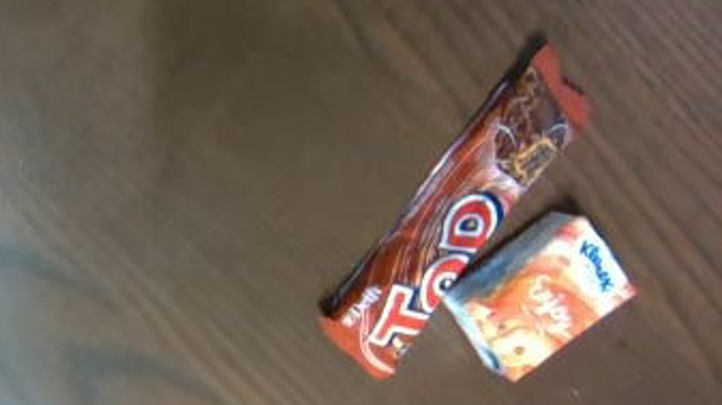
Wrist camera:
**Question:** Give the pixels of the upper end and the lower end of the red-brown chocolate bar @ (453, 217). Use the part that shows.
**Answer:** (574, 53) and (349, 359)

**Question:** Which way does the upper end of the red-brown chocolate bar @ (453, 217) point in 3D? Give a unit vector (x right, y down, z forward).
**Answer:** x=0.54, y=-0.81, z=0.24

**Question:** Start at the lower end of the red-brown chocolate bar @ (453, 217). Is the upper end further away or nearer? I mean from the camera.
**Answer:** further away

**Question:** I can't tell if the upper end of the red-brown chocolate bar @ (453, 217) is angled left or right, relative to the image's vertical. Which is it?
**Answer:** right

